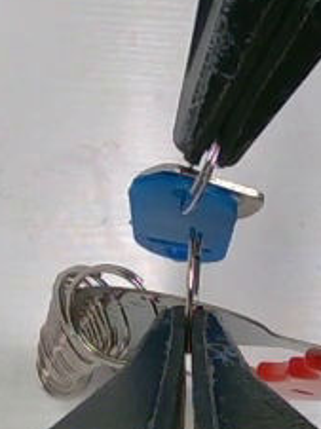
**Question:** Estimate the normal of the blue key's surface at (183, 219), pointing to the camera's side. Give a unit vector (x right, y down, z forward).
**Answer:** [-0.31, 0.79, -0.52]

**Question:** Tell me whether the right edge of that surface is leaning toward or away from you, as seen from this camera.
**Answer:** toward me

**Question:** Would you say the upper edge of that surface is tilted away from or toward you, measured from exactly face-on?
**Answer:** toward me

